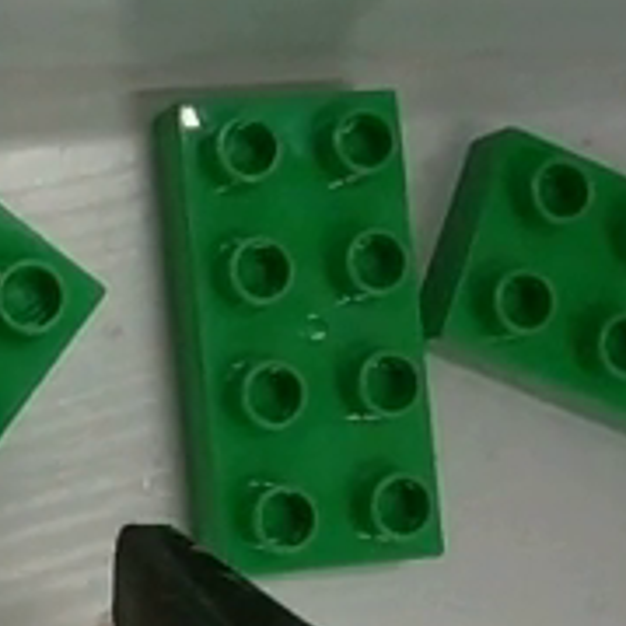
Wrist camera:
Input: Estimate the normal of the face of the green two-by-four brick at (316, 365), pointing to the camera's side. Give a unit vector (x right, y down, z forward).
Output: x=0.38, y=-0.11, z=-0.92
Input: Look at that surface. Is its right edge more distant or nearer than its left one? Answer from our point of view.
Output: more distant
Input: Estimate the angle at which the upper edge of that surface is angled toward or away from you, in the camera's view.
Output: away by 4°
